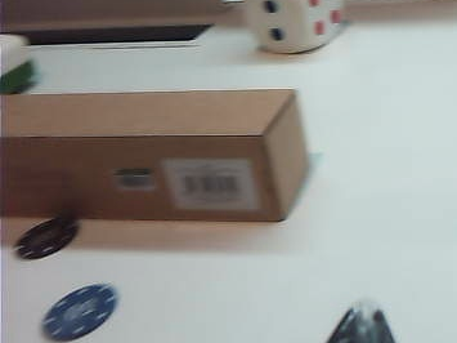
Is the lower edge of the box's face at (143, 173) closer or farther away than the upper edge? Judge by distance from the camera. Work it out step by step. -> Normal (right, down, forward): [-0.41, 0.53, -0.75]
Result: Farther away
